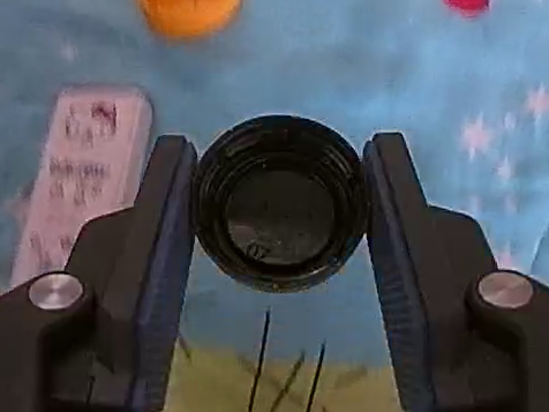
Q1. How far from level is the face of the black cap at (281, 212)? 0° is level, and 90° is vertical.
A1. 24 degrees

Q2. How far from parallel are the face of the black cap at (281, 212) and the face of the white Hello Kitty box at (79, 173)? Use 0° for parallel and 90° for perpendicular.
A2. 25 degrees

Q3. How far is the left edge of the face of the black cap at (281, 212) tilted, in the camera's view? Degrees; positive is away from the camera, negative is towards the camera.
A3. 6

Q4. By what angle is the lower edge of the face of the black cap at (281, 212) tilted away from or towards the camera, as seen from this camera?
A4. Away from the camera by 2 degrees

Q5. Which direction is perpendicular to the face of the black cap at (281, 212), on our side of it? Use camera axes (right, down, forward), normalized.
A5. [-0.11, 0.03, -0.99]

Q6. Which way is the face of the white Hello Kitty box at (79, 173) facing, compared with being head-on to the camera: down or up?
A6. Up

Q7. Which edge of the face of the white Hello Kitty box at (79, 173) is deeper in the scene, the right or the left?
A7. The left edge

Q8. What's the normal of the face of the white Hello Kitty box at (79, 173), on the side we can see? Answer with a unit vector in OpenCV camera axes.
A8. [-0.13, -0.39, -0.91]

